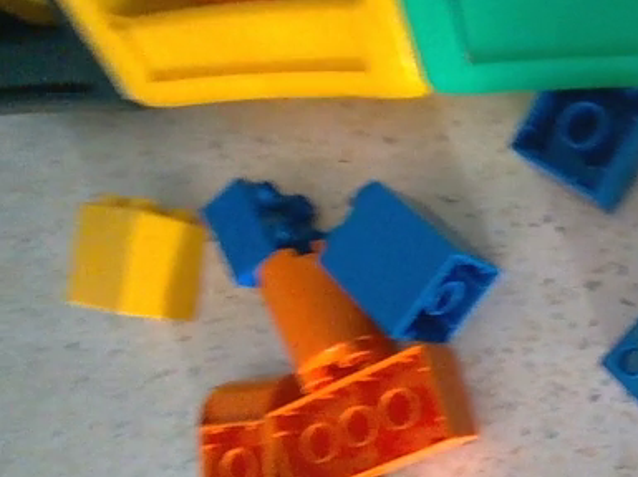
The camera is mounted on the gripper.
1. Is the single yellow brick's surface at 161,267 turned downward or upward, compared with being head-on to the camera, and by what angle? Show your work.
Normal (right, down, forward): (0.75, 0.08, -0.66)
Result: Down by 7 degrees
